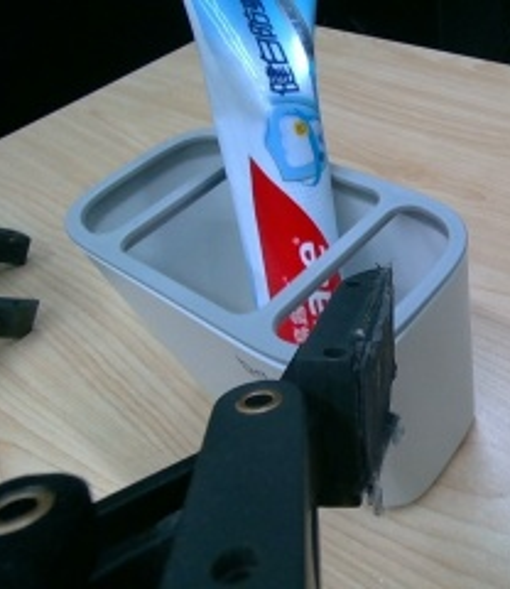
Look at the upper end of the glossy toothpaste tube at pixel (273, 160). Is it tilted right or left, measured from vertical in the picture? Left.
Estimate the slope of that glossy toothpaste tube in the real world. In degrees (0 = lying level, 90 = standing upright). 57°.
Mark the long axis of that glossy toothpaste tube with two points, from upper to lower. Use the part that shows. (247, 0) and (295, 300)
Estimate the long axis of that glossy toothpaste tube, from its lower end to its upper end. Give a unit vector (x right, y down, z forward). [-0.17, -0.96, -0.24]
